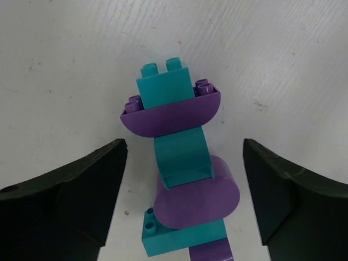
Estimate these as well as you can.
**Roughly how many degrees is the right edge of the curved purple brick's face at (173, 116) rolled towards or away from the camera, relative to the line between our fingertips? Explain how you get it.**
Normal (right, down, forward): x=0.03, y=0.42, z=-0.91
Line between the fingertips: x=1.00, y=-0.01, z=-0.08
Result: Away from the camera by 6°

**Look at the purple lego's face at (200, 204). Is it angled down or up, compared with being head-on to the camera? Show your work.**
Normal (right, down, forward): x=0.01, y=0.38, z=-0.92
Result: Down

